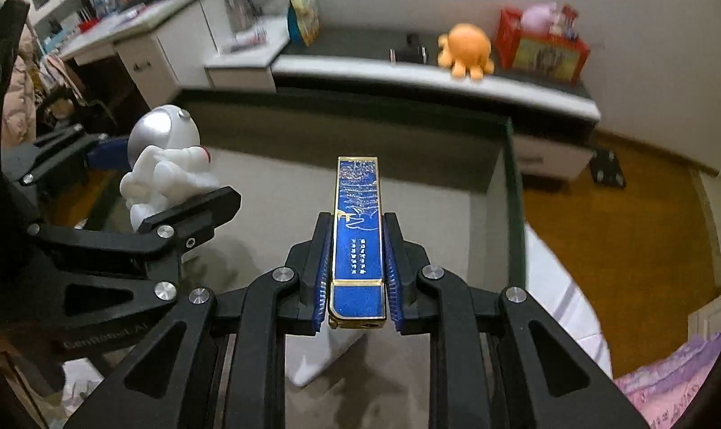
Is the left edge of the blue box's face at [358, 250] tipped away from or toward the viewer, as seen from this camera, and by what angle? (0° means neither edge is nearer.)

0 degrees

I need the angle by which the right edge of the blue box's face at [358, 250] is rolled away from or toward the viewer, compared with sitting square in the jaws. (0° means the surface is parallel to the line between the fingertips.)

toward the viewer by 1 degree

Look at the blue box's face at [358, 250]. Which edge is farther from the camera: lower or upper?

the upper edge

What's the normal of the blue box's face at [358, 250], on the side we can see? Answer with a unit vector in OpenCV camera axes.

x=0.00, y=-0.59, z=-0.81

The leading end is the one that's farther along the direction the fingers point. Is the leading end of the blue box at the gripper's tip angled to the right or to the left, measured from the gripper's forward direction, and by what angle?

to the right by 1 degree

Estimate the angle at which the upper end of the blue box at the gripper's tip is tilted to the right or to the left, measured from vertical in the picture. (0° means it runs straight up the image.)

to the right by 1 degree

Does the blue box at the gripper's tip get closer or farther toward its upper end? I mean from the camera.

farther

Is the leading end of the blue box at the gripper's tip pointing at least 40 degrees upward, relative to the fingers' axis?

no

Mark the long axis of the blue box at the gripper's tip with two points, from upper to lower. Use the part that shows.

[359, 156] and [356, 328]

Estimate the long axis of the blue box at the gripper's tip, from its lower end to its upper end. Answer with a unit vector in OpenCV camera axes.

x=0.00, y=-0.81, z=0.59

